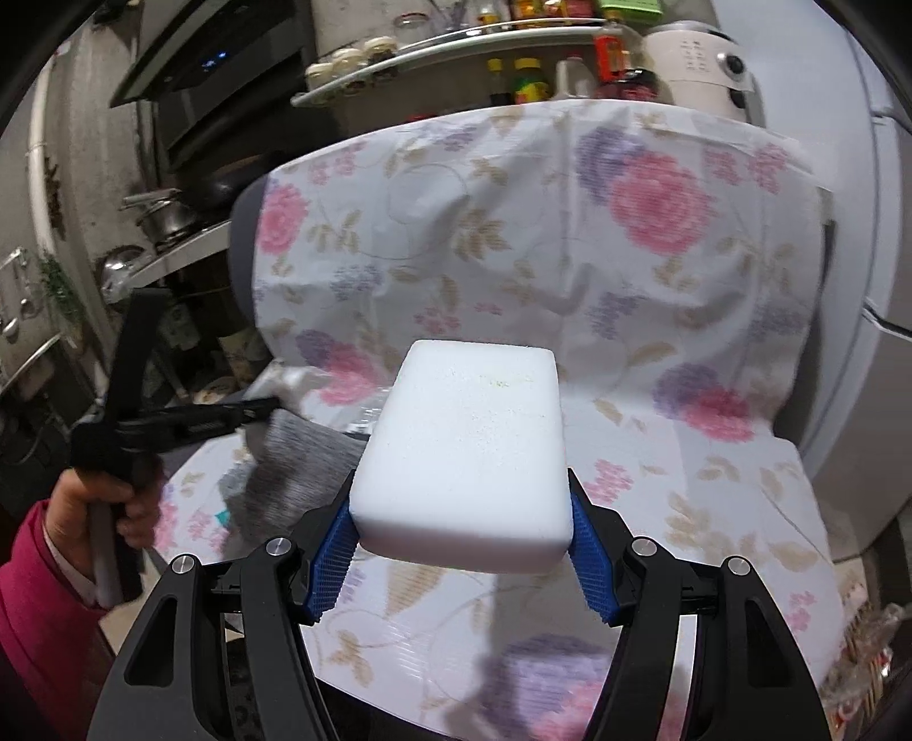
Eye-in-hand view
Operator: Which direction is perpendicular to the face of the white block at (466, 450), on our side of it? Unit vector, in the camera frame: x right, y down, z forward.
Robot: [0.00, -0.78, -0.62]
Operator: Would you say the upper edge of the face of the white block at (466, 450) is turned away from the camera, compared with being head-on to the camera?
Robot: Yep
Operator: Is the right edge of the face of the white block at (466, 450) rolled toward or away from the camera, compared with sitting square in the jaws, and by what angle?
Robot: 0°
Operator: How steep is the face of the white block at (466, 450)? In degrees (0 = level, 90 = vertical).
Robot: 12°
